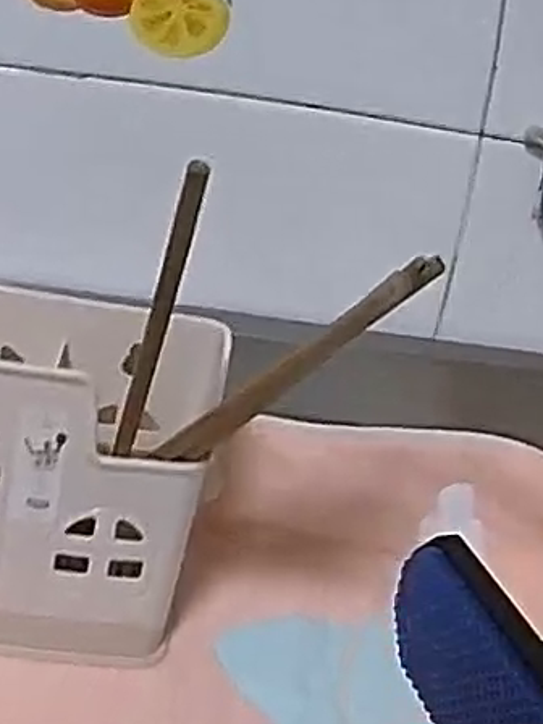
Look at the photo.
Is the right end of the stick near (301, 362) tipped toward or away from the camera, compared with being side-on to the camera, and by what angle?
34° toward

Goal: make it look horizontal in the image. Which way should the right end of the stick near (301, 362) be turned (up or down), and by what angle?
Turn it 37° down

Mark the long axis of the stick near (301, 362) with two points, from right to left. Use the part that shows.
(438, 255) and (160, 465)

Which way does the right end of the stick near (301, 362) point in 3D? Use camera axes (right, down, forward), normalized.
[0.66, -0.50, -0.56]

